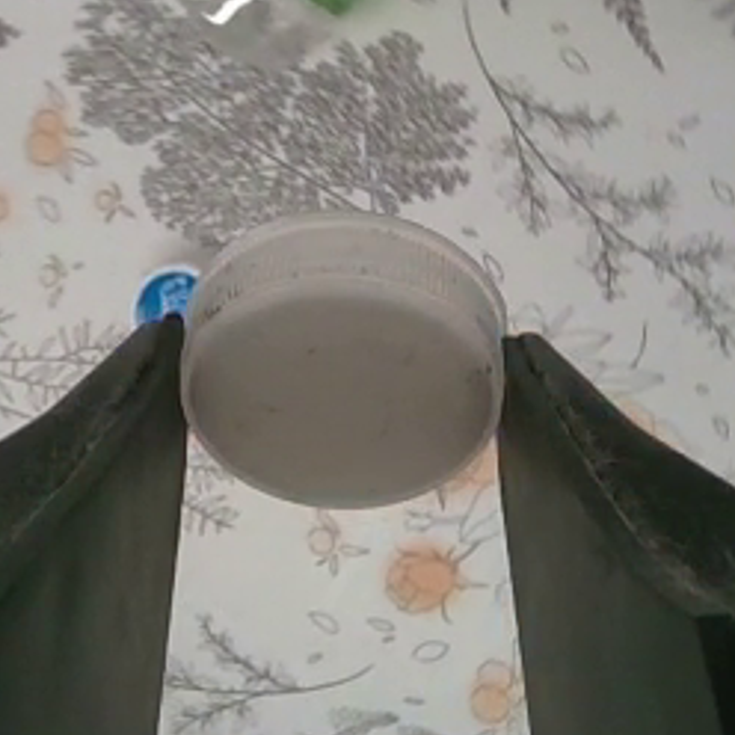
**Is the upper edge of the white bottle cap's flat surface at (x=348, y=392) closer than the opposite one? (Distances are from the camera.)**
yes

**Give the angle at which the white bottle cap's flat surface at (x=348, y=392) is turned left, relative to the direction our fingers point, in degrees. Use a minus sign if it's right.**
1

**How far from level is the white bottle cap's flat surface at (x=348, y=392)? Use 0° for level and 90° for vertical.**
32°

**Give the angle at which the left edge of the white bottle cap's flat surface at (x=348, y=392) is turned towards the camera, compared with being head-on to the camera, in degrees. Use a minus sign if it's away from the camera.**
-2

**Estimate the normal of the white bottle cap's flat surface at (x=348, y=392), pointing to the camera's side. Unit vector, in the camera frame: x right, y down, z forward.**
[-0.01, 0.65, -0.76]

